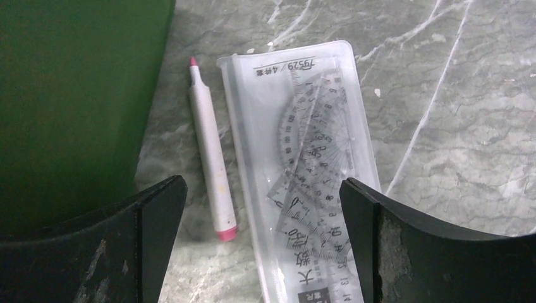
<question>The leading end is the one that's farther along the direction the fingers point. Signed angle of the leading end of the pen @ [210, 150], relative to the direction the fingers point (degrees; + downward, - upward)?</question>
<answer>-36</answer>
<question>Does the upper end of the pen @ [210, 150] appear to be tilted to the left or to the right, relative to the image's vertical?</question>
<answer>Left.</answer>
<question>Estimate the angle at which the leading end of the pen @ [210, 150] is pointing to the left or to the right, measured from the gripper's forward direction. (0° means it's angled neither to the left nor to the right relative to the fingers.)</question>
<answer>14° left.</answer>
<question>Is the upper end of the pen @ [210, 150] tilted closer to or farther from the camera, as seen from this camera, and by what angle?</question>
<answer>8° farther.</answer>
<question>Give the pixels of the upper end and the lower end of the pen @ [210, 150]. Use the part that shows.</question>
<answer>[193, 57] and [228, 240]</answer>
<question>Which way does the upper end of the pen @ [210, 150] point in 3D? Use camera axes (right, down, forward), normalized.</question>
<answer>(-0.20, -0.98, 0.08)</answer>
